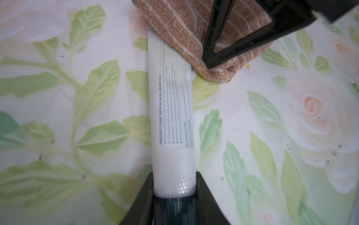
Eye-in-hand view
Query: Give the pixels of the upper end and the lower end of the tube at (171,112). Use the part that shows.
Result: (163,29) and (179,197)
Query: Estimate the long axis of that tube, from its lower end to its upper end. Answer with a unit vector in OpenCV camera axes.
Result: [-0.12, -0.91, 0.41]
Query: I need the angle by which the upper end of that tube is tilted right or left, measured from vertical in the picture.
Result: 5 deg left
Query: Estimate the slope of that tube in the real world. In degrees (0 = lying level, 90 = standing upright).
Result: 8 deg
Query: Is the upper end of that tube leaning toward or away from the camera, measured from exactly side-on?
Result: away
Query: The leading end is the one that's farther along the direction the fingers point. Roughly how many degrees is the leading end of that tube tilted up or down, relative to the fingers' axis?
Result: 38 deg up
